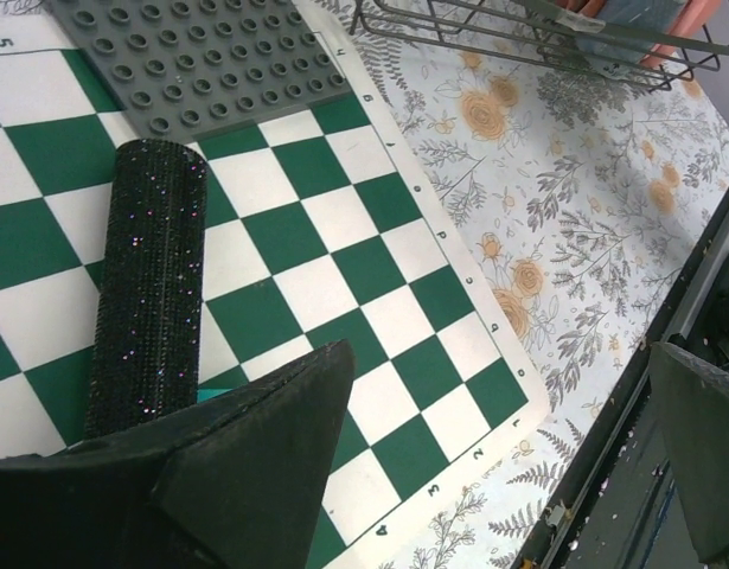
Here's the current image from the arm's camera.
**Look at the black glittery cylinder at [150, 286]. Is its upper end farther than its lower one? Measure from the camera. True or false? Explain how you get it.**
Ends: upper [162, 140]; lower [137, 434]
Axis, lower to upper (right, down, forward): [-0.04, -0.95, 0.32]
Result: true

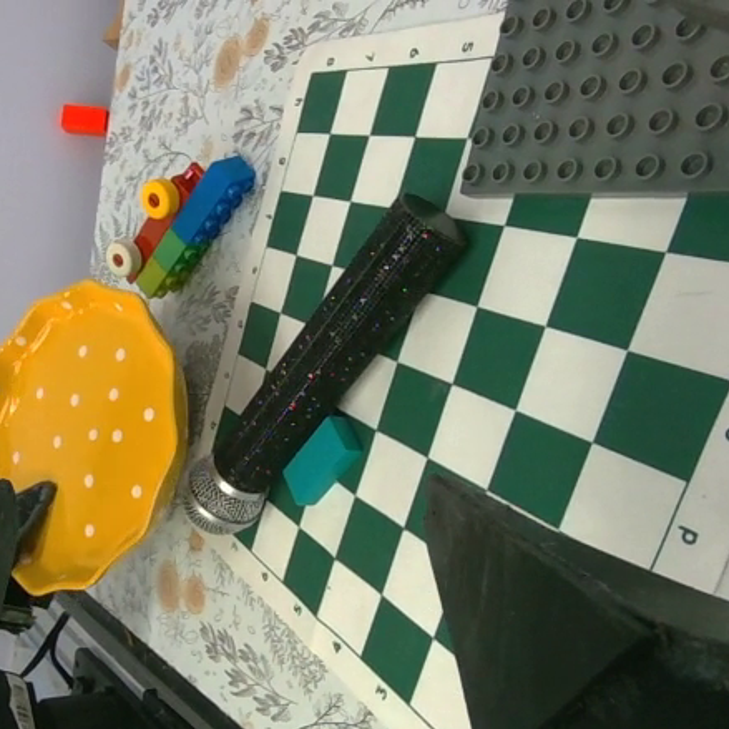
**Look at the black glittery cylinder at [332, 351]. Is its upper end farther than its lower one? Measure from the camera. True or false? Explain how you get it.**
Ends: upper [443, 212]; lower [227, 482]
Axis, lower to upper (right, down, forward): [0.57, -0.69, -0.44]
Result: false

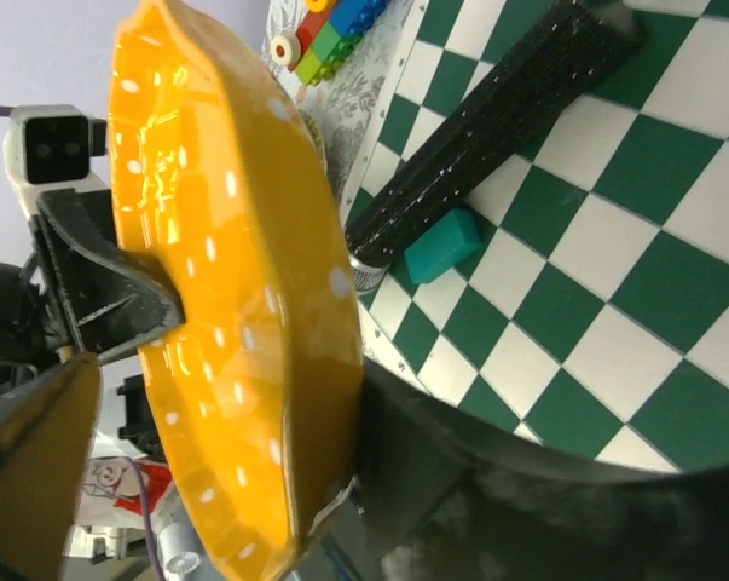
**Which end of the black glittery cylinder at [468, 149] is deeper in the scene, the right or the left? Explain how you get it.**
Ends: left [353, 260]; right [621, 2]
Axis, right to left (right, down, forward): [-0.54, 0.47, 0.70]
Result: left

